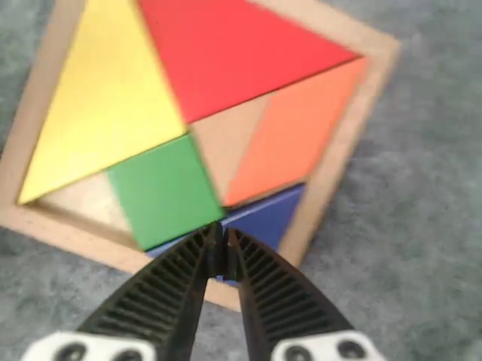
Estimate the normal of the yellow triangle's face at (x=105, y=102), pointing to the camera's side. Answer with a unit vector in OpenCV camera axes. [0.03, 0.18, -0.98]
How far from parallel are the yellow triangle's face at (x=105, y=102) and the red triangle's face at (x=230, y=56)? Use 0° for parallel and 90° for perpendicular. 1°.
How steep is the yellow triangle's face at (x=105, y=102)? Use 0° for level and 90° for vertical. 2°.
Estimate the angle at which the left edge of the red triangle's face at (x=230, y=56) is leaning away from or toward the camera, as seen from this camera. 1° toward.
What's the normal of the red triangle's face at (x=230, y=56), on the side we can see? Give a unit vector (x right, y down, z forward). [0.05, 0.18, -0.98]
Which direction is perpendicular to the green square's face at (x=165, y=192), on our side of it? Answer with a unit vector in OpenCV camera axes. [0.02, 0.15, -0.99]
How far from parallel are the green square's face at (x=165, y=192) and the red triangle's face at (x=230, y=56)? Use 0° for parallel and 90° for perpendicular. 2°.
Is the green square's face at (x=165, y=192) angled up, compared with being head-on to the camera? No.
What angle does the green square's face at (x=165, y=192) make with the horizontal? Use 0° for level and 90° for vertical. 1°.
